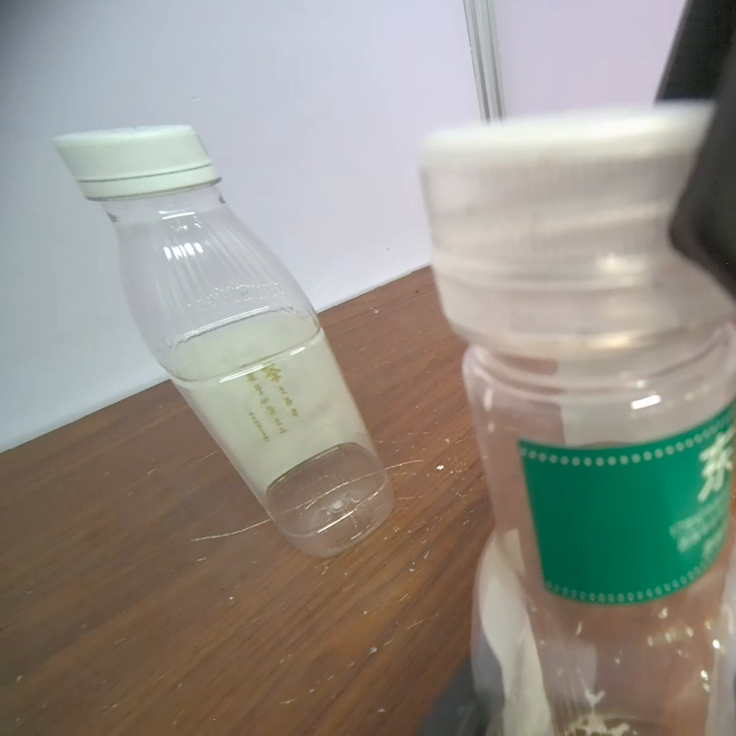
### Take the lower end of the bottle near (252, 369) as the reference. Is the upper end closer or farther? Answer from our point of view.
Closer

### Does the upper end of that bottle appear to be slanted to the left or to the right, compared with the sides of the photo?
Left

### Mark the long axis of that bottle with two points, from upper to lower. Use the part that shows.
(117, 129) and (349, 546)

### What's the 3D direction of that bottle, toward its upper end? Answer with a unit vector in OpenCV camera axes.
[-0.31, -0.87, -0.38]

